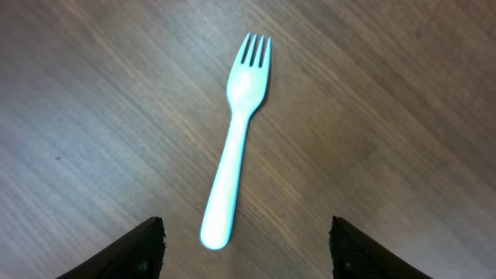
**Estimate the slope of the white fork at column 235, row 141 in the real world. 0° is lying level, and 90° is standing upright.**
0 degrees

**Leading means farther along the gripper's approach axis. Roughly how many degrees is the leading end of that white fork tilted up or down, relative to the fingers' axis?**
72 degrees up

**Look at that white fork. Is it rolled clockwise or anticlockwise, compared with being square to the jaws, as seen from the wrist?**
clockwise

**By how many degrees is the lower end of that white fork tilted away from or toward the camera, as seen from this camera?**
10 degrees away from the camera

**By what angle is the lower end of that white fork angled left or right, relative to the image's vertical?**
12 degrees left

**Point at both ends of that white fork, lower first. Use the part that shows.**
column 212, row 249 and column 257, row 35

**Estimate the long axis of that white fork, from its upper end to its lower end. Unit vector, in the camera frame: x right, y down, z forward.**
[-0.21, 0.97, 0.13]

